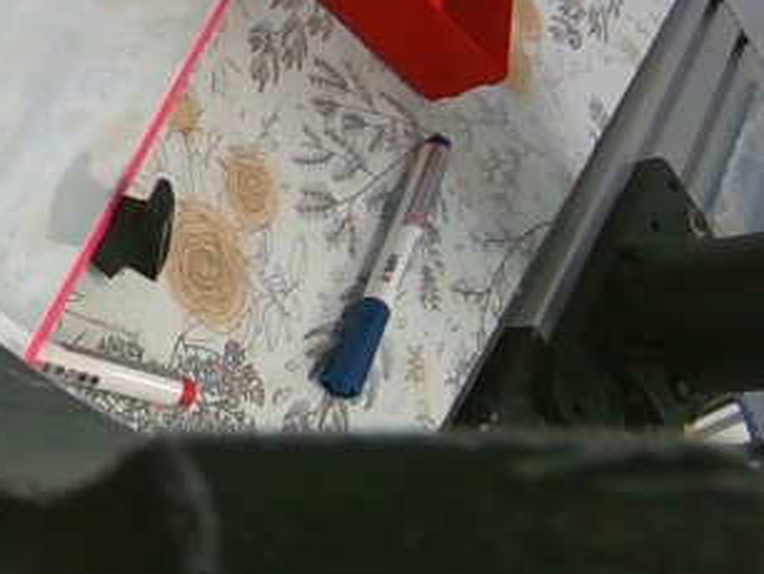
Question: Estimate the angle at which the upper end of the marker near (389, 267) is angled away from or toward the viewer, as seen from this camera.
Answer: away by 48 deg

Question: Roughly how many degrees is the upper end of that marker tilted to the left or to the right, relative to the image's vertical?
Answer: right by 22 deg

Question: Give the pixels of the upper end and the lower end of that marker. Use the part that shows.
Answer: (443, 136) and (336, 396)

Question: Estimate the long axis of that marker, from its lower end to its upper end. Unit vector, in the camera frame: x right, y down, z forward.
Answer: x=0.26, y=-0.64, z=0.72

